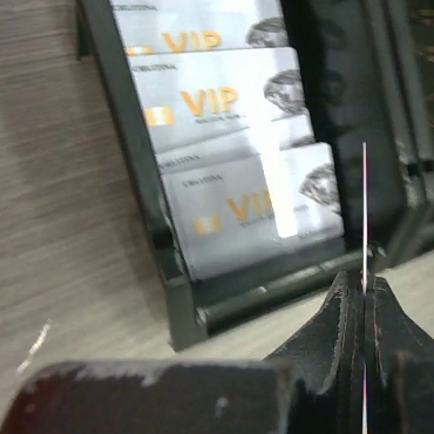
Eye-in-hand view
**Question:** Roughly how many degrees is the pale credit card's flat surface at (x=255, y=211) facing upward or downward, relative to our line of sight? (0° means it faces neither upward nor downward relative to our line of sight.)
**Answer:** 1 degree downward

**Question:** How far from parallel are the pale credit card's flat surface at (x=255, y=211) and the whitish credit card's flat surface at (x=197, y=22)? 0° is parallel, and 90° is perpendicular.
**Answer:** 1 degree

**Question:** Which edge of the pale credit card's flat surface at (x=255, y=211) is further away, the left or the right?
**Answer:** The right edge

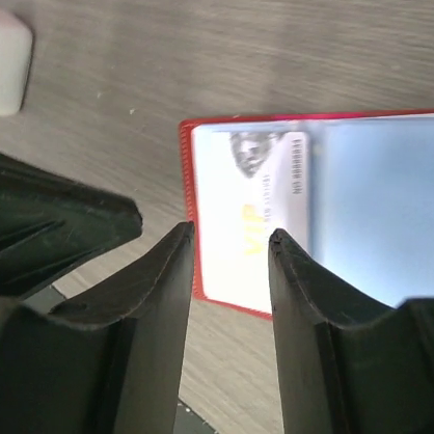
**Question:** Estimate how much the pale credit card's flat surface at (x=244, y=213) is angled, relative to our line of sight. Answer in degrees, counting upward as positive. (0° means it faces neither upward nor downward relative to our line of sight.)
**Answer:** -15

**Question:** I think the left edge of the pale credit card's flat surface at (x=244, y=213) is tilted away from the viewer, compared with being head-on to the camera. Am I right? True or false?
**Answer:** True

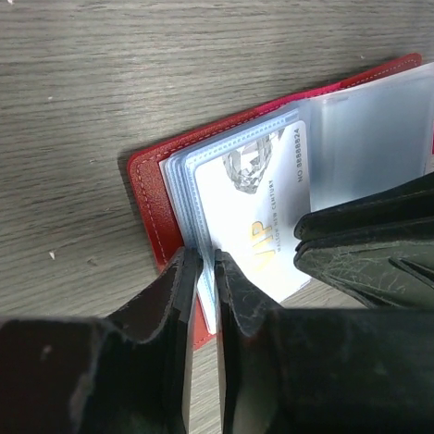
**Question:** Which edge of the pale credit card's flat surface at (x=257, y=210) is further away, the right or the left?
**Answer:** The right edge

